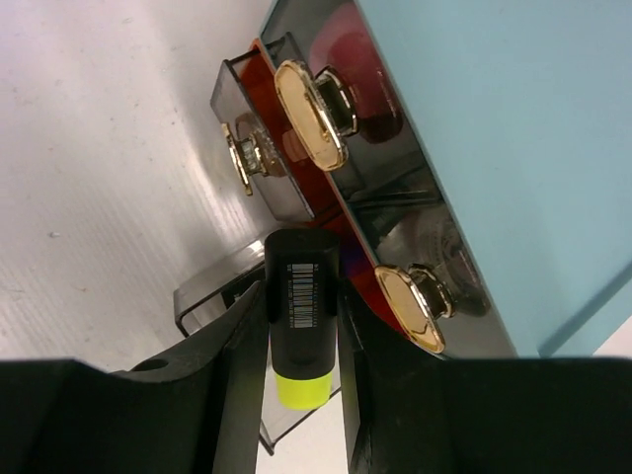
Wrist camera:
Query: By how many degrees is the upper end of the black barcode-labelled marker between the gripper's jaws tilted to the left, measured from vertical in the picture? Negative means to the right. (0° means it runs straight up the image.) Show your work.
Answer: Ends: upper 302,264; lower 303,328
Result: 1
